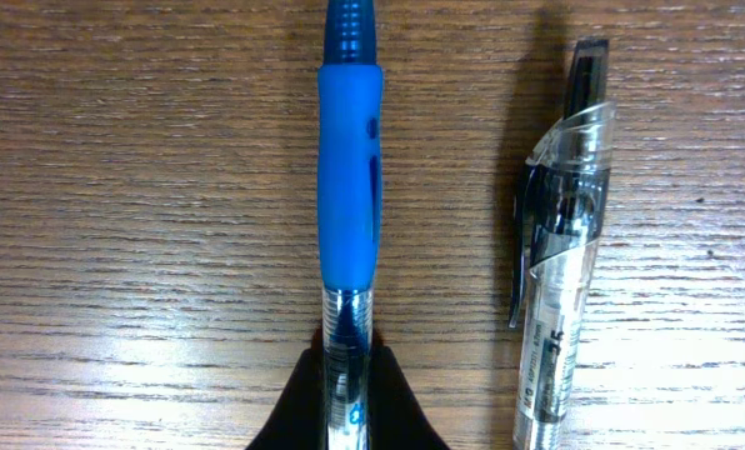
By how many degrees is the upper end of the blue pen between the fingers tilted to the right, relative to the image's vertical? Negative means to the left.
1
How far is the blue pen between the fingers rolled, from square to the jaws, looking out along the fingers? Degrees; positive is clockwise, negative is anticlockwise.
0
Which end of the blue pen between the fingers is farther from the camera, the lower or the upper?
Lower
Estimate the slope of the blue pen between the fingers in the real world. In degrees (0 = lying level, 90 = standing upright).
4°
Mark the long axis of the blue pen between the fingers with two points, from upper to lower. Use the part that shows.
351,0 and 346,449
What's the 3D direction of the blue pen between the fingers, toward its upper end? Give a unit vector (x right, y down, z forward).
x=0.03, y=-0.96, z=-0.29
